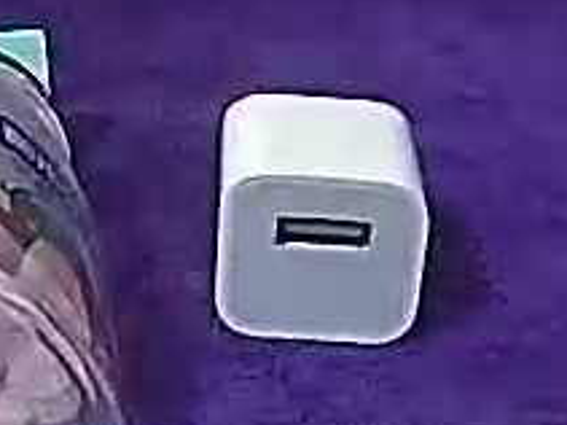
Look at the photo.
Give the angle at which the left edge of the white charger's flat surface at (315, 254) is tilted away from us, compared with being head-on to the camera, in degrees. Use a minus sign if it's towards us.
-2
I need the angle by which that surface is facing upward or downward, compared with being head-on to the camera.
Down by 24 degrees
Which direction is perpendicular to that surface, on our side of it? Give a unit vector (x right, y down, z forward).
x=0.02, y=0.38, z=-0.92
